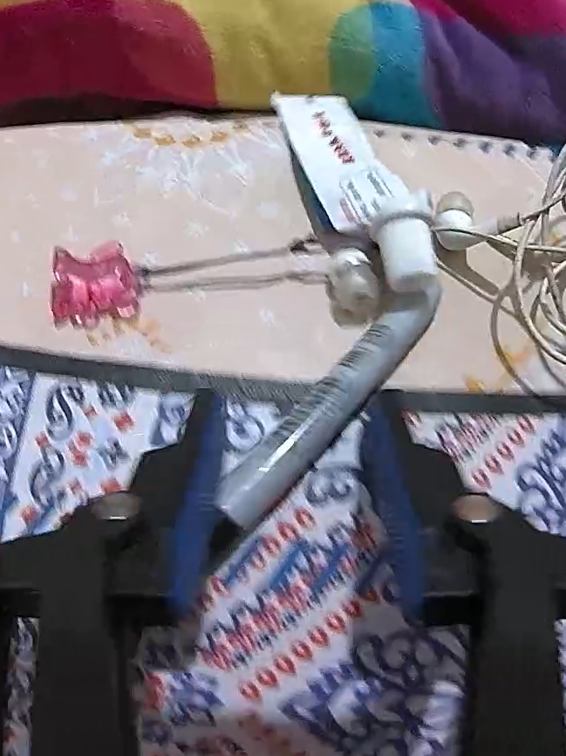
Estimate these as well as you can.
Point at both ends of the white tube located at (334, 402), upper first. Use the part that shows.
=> (436, 281) and (226, 517)
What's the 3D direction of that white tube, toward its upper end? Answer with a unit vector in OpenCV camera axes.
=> x=0.65, y=-0.67, z=0.36
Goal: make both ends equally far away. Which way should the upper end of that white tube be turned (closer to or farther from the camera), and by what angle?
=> turn it 25 degrees closer to the camera
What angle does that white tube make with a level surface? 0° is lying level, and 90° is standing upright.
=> 3 degrees
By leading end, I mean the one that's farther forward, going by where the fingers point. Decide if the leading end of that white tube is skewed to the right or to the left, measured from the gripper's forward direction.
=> to the right
